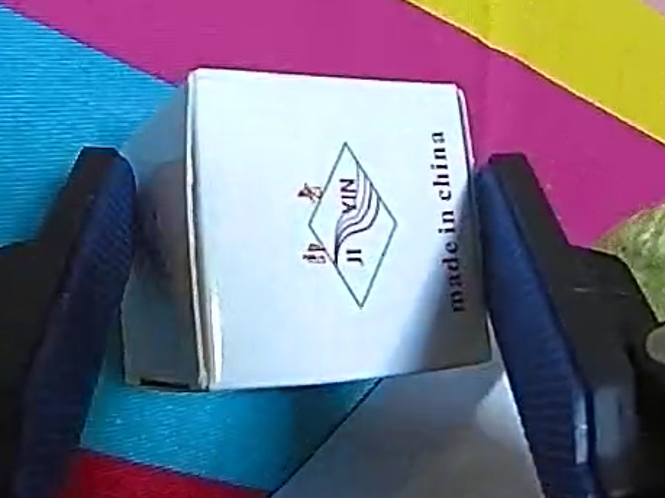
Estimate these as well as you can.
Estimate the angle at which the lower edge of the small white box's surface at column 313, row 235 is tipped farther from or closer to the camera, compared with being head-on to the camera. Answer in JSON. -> {"direction": "closer", "degrees": 8}
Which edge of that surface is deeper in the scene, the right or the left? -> The right edge
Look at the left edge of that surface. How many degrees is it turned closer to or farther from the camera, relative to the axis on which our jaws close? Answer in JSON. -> {"direction": "closer", "degrees": 22}
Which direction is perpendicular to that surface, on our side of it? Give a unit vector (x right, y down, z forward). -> (0.42, -0.11, -0.90)
